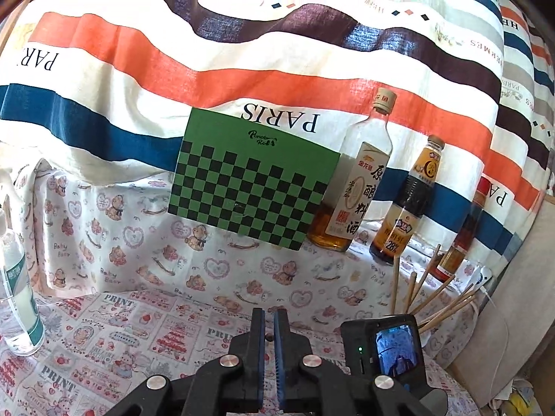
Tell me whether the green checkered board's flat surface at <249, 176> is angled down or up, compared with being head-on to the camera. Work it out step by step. Normal (right, down, forward): [0.04, 0.32, -0.95]
Result: Down.
